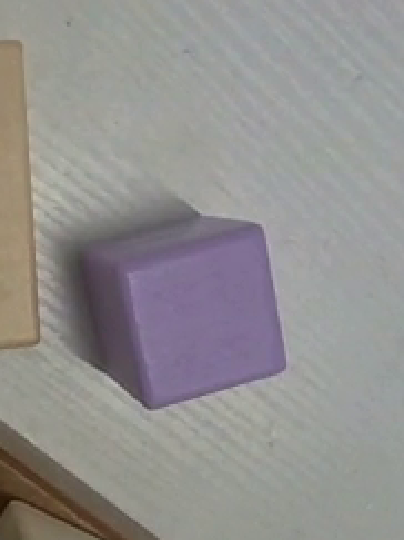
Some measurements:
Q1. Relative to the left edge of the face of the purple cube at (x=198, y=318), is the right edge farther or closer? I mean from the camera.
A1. Farther

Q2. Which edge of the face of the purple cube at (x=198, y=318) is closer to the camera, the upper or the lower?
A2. Upper

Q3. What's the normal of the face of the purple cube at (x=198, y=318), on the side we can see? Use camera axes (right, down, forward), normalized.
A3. (0.39, 0.13, -0.91)

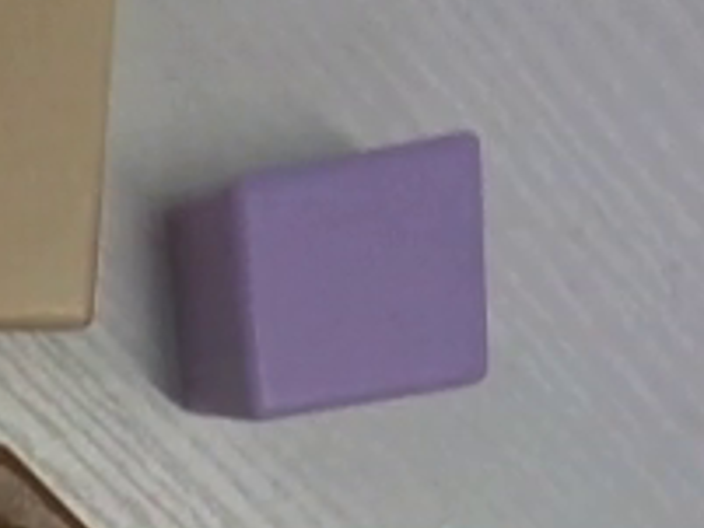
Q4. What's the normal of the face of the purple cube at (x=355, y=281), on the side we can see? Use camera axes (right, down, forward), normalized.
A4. (0.38, -0.04, -0.92)

